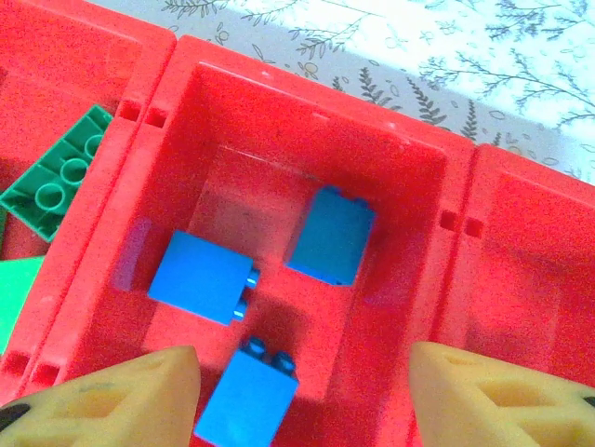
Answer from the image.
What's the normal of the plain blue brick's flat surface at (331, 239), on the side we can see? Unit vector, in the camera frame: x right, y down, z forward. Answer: x=0.11, y=-0.22, z=-0.97
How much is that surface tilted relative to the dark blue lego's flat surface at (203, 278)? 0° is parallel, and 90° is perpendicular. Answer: 3°
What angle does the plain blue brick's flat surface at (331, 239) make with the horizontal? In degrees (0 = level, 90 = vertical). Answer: 2°
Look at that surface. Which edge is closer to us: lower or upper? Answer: lower
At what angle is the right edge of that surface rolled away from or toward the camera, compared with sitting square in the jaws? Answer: 7° away
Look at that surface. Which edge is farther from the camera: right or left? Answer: right
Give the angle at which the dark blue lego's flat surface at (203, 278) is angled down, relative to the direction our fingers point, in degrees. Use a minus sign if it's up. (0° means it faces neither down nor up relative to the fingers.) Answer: -34
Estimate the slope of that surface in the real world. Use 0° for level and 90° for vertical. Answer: 2°
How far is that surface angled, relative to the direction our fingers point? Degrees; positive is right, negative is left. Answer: 8
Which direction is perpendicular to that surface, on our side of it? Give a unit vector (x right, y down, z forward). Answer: x=0.10, y=-0.16, z=-0.98
